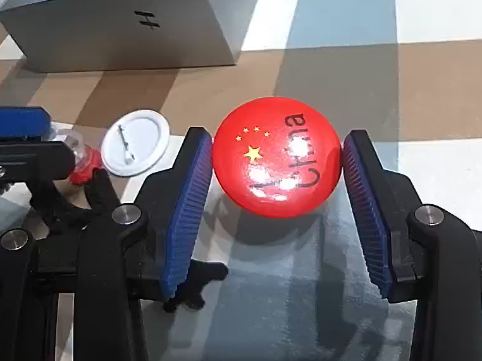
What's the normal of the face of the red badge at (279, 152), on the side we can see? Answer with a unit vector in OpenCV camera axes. x=0.00, y=-0.33, z=-0.94
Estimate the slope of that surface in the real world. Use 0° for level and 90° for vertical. 21°
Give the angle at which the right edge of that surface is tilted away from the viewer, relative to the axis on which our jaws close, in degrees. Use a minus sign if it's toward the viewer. 5
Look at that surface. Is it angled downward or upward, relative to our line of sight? Up
